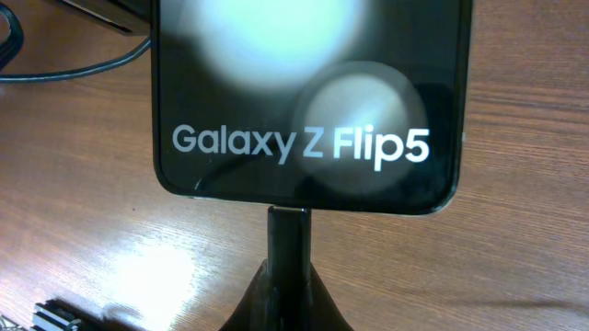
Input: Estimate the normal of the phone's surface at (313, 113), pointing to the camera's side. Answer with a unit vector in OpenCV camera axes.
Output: [-0.24, 0.07, -0.97]
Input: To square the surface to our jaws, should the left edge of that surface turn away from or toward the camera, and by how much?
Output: turn it 14° toward the camera
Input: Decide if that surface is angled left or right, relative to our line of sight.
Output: left
